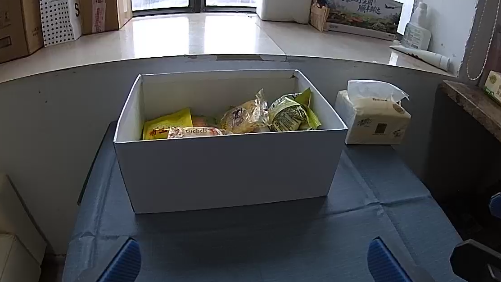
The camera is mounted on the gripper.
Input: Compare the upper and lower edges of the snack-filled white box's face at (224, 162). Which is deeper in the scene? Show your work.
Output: Normal (right, down, forward): (0.19, 0.57, -0.80)
Result: lower
